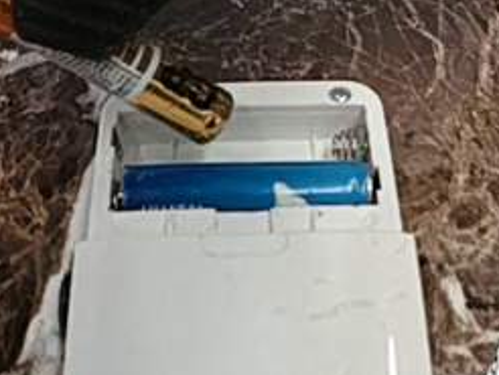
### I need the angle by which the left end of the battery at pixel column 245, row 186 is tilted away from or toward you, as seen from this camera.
2 deg away

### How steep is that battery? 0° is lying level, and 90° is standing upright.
1 deg

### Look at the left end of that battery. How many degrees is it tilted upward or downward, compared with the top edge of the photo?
1 deg down

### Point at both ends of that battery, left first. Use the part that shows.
column 118, row 189 and column 372, row 186

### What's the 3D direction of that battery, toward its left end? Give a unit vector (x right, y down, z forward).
[-1.00, 0.01, 0.03]

